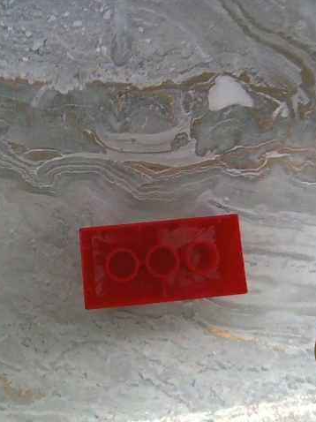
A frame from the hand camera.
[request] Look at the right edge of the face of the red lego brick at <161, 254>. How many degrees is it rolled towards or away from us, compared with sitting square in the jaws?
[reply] away by 2 deg
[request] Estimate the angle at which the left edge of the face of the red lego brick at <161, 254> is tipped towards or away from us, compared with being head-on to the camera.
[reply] towards by 5 deg
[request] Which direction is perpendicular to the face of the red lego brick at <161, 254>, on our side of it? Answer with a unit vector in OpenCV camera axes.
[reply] [0.08, -0.20, -0.98]
